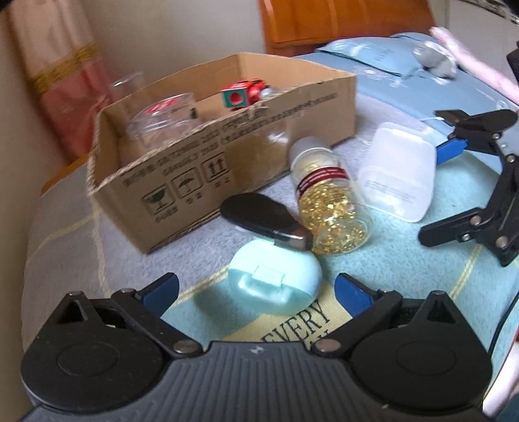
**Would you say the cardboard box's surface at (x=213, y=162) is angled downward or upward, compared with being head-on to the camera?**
down

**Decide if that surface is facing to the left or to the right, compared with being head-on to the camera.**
right

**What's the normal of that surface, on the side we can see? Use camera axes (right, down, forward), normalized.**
(0.55, 0.56, -0.61)

